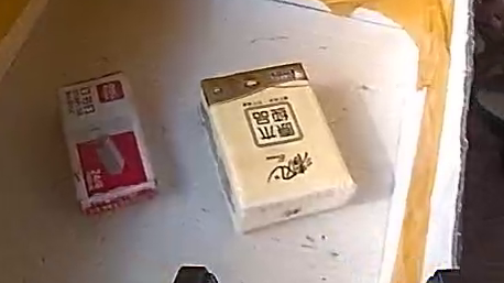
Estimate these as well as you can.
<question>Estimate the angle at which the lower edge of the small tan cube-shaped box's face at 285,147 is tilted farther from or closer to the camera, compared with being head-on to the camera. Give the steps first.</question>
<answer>Normal (right, down, forward): x=0.09, y=-0.54, z=-0.84
Result: 33° closer</answer>
